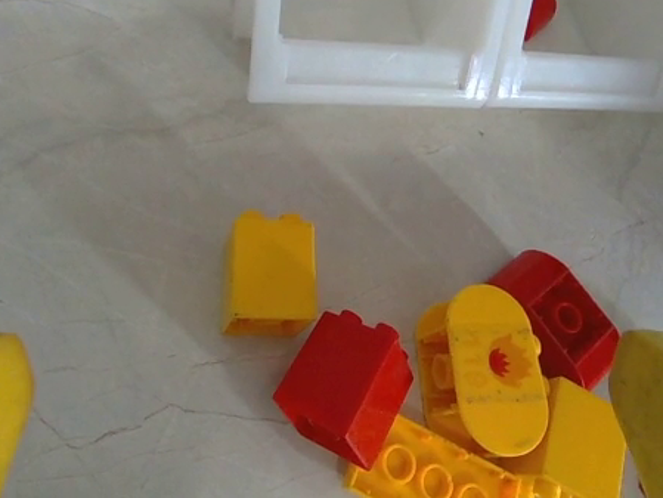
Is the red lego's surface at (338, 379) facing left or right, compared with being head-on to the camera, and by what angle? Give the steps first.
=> Normal (right, down, forward): x=-0.21, y=-0.59, z=-0.78
Result: Left by 12°.
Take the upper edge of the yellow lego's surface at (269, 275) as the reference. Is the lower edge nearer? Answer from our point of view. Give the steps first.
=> Normal (right, down, forward): x=0.28, y=-0.32, z=-0.90
Result: Yes.
